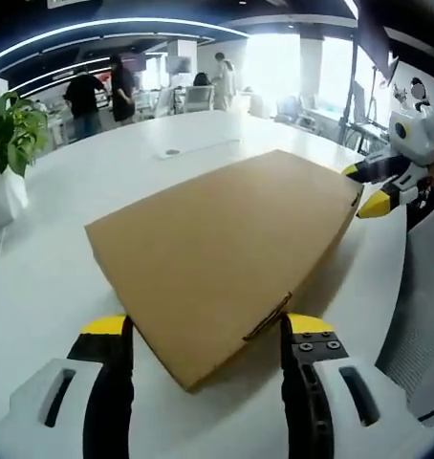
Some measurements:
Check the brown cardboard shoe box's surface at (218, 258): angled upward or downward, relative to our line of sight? Up
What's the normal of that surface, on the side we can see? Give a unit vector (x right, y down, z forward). (0.03, -0.74, -0.67)
